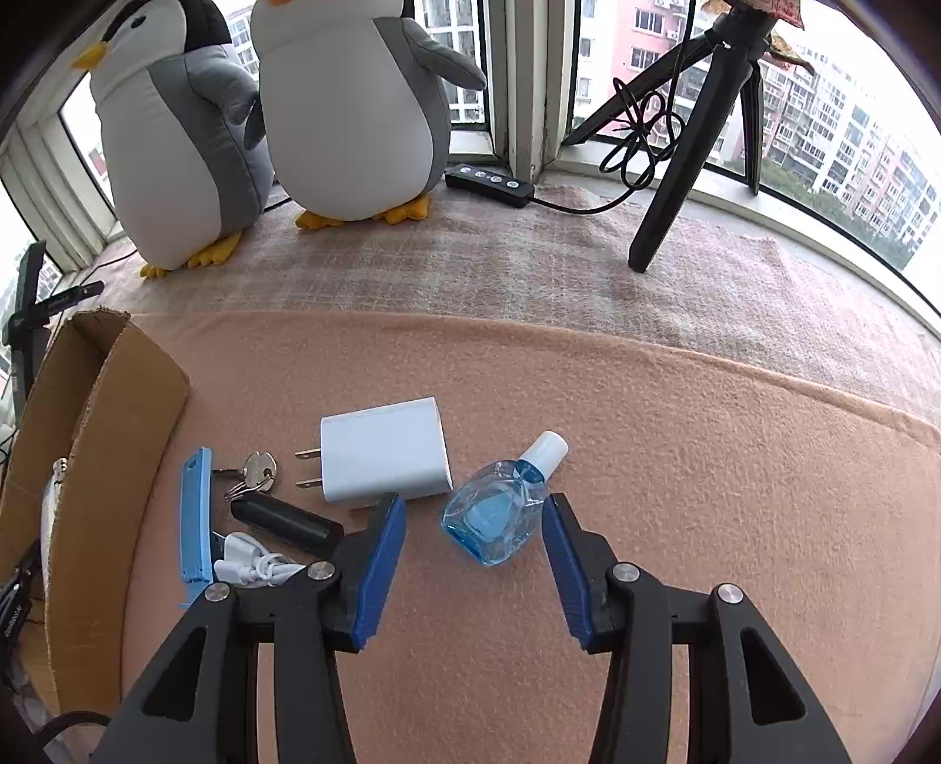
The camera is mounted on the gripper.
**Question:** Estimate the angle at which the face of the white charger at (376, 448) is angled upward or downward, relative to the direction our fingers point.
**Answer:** Up by 40 degrees

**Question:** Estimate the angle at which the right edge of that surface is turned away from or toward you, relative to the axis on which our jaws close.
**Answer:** Toward by 2 degrees

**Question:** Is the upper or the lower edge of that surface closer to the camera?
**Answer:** Lower

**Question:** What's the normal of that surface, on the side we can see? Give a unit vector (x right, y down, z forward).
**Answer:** [-0.03, -0.48, -0.88]

